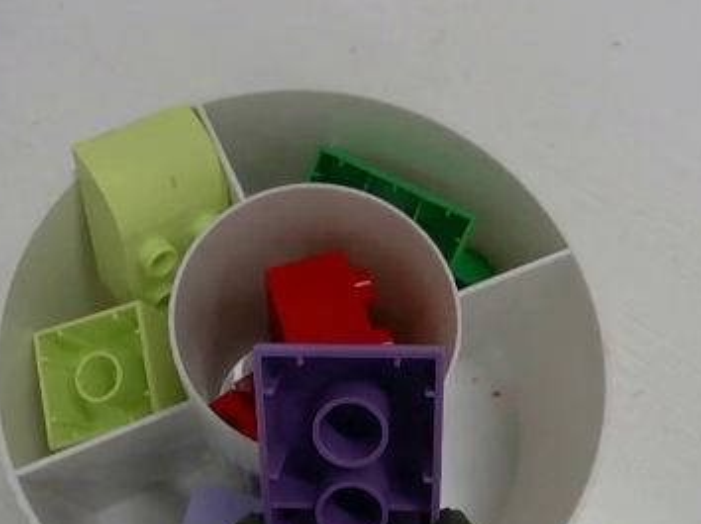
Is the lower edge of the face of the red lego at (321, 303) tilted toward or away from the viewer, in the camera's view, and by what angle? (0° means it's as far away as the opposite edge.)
25° toward the viewer
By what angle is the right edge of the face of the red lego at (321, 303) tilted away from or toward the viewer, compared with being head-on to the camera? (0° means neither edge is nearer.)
2° away from the viewer
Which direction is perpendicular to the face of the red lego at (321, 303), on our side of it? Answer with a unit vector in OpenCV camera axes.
[0.07, -0.46, -0.88]
